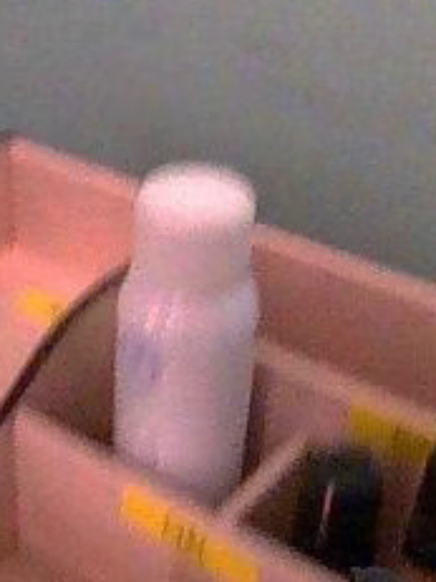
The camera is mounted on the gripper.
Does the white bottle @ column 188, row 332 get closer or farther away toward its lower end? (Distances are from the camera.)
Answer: farther away
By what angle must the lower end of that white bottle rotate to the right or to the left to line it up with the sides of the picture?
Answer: turn it 3° right
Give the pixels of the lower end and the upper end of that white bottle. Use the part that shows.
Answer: column 178, row 502 and column 198, row 164
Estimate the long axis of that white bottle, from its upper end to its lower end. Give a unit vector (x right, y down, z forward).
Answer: (-0.07, 0.89, 0.45)
